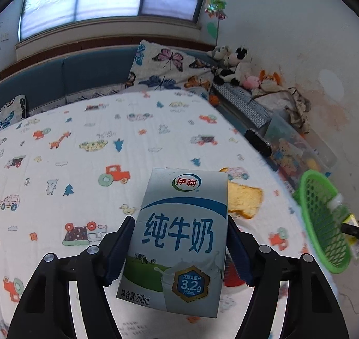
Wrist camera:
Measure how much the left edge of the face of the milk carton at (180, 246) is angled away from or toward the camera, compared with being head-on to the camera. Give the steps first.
Normal (right, down, forward): x=-0.06, y=-0.66, z=-0.74
Result: 4° away
